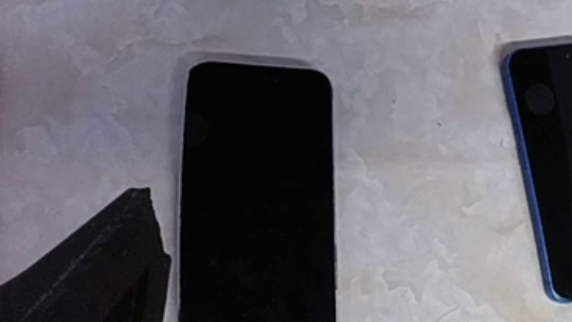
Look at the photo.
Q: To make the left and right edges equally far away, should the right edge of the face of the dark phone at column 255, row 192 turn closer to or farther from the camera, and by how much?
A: turn it 4° closer to the camera
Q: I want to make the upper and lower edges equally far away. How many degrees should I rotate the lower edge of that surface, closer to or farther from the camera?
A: turn it 3° farther from the camera
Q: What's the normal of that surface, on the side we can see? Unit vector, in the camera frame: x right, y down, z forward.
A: [0.12, -0.11, -0.99]
